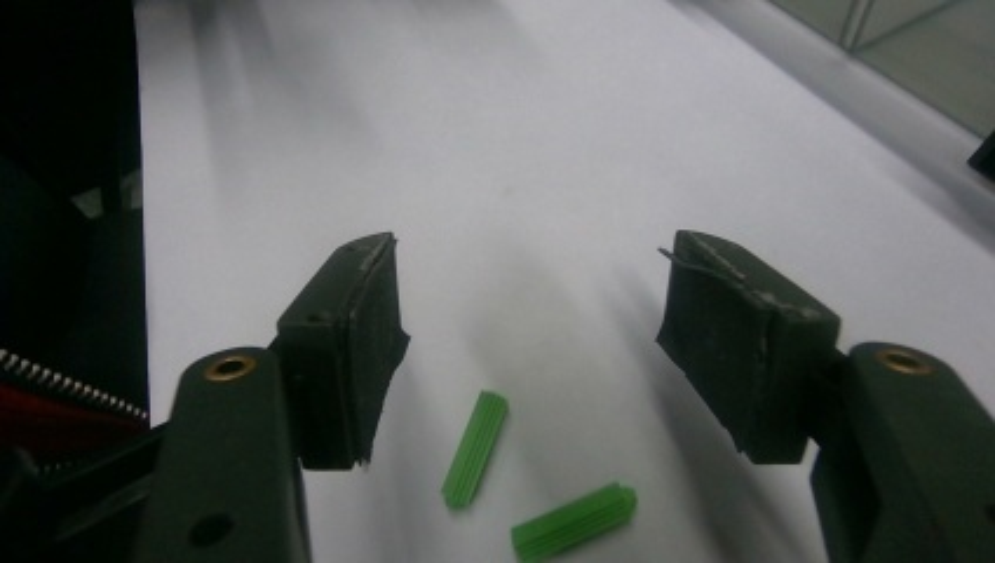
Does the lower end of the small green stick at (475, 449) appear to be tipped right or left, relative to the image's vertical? left
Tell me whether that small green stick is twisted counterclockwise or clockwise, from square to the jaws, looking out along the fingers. clockwise
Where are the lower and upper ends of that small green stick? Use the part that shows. (451, 507) and (497, 394)
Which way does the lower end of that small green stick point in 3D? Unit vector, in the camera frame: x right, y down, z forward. (-0.37, 0.85, -0.38)
